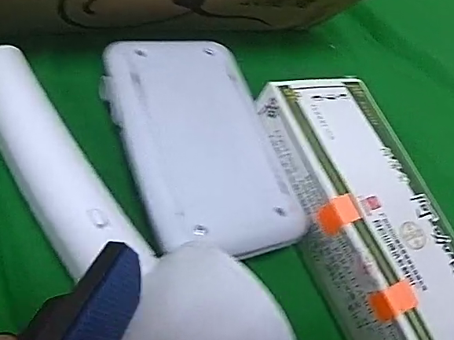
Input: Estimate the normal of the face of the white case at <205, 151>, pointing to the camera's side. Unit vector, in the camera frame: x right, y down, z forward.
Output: (0.35, -0.44, -0.83)
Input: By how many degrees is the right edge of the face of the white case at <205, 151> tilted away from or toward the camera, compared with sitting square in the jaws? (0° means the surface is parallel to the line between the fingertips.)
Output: 27 degrees away from the camera
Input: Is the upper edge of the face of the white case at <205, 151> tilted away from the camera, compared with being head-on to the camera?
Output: yes
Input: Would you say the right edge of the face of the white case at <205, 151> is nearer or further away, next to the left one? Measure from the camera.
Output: further away
